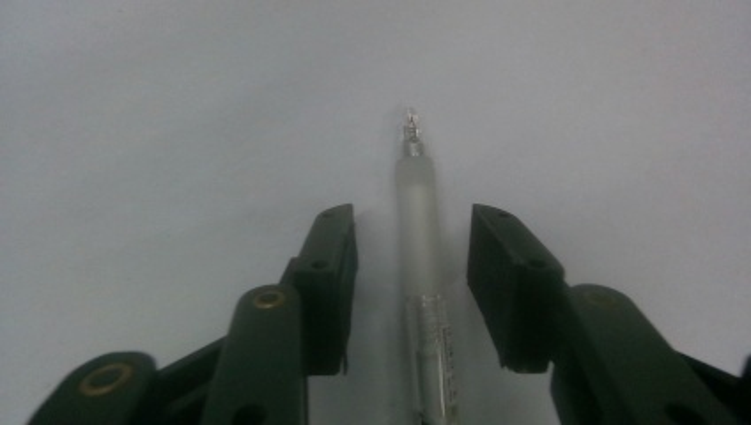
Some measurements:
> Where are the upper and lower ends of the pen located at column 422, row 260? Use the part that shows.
column 409, row 110 and column 437, row 424
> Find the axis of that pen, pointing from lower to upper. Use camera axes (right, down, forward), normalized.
[-0.06, -0.98, 0.20]
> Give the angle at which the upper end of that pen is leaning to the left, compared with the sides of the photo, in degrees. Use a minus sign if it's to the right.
5
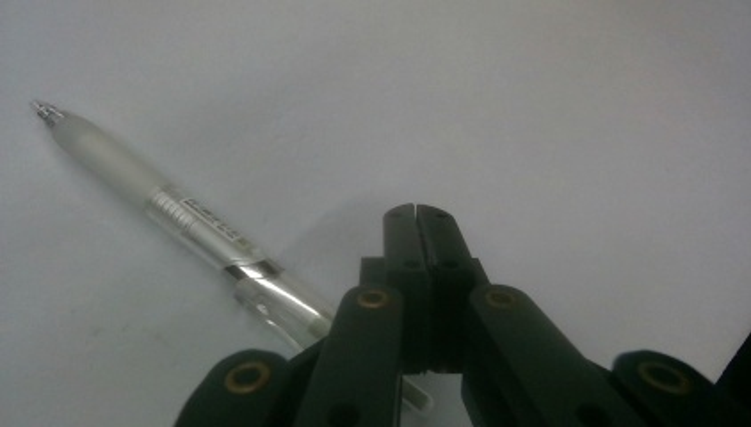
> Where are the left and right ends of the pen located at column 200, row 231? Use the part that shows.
column 37, row 98 and column 326, row 333
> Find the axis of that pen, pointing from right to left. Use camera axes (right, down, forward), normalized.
[-0.80, -0.59, 0.14]
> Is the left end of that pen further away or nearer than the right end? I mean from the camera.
further away
